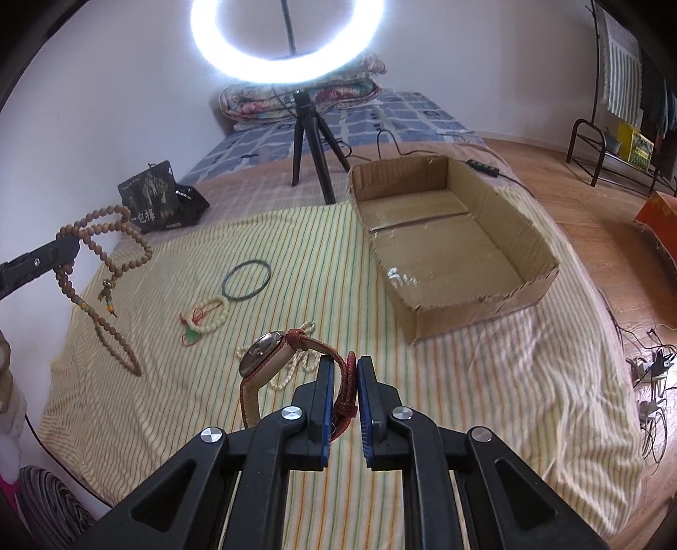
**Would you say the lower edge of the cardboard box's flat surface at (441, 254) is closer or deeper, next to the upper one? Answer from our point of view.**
Closer.

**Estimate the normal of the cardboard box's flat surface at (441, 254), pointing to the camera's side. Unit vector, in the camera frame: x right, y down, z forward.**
(-0.18, -0.66, -0.73)

